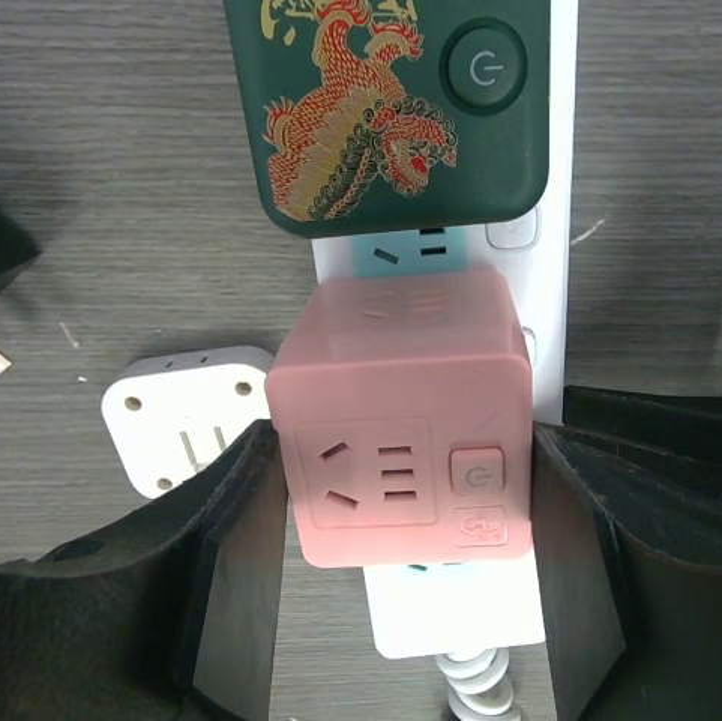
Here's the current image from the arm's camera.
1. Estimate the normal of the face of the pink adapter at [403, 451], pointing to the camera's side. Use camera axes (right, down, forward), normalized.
(-0.12, 0.41, -0.90)
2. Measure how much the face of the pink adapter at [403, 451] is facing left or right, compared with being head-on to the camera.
left by 4 degrees
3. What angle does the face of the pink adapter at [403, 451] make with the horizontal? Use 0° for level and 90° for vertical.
5 degrees
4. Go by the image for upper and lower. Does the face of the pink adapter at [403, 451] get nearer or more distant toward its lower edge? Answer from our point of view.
more distant
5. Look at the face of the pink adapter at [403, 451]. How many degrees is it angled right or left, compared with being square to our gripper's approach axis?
left by 2 degrees
